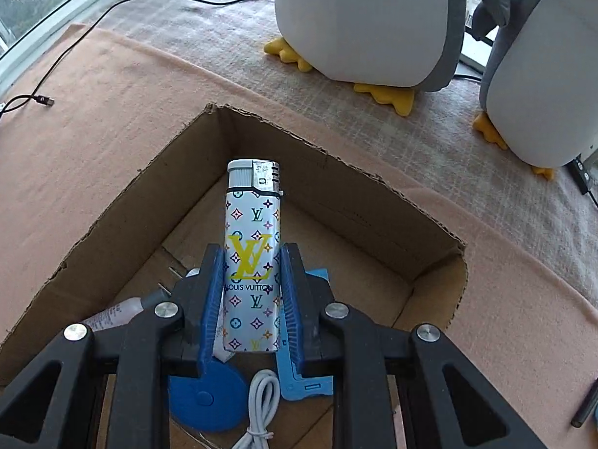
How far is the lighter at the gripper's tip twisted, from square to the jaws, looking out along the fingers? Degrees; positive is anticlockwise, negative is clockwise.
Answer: -1
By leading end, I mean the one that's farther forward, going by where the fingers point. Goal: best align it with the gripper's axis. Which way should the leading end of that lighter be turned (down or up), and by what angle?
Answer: turn it 58 degrees down
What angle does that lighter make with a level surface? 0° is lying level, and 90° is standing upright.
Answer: 11 degrees
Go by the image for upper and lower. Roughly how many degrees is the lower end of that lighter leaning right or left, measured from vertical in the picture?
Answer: 1 degree left
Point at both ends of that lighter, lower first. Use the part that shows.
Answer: column 251, row 352 and column 254, row 159
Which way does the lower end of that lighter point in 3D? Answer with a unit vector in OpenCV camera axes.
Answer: [0.01, 0.99, -0.13]
